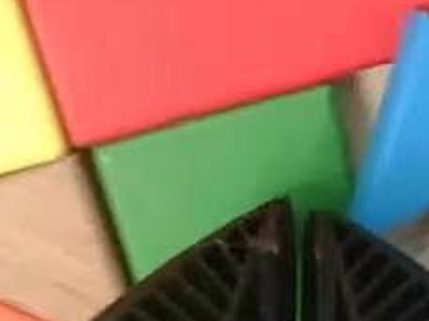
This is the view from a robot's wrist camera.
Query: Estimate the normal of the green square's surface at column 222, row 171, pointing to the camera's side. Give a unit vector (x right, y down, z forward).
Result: x=-0.05, y=0.29, z=-0.96
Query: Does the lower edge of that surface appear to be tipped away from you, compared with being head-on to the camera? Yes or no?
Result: yes
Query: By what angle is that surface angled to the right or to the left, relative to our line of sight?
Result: 2° left
